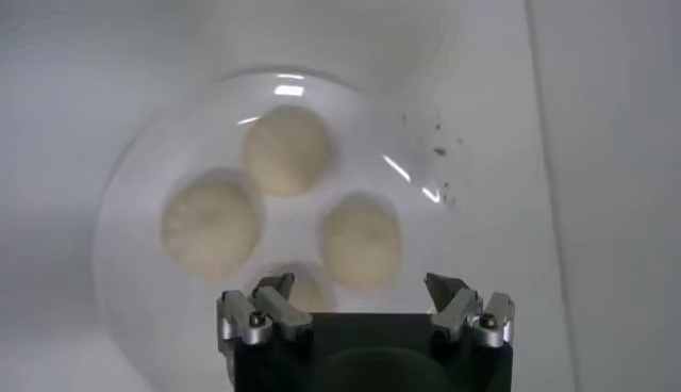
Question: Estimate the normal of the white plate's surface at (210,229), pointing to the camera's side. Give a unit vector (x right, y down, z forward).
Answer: x=0.26, y=-0.09, z=-0.96

